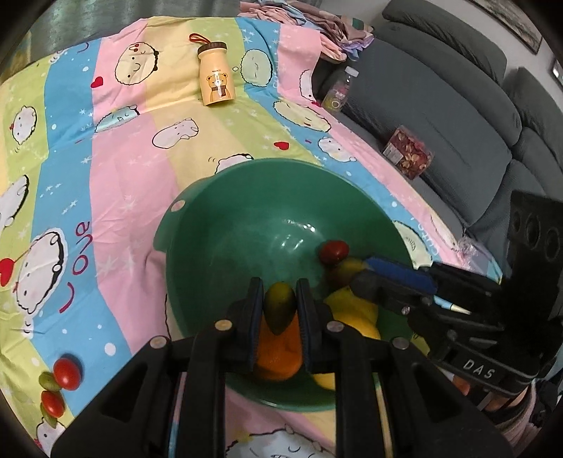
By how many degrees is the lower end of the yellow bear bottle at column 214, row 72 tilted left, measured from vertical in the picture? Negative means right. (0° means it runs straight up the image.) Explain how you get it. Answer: Ends: lower column 219, row 103; upper column 211, row 41
Result: -7
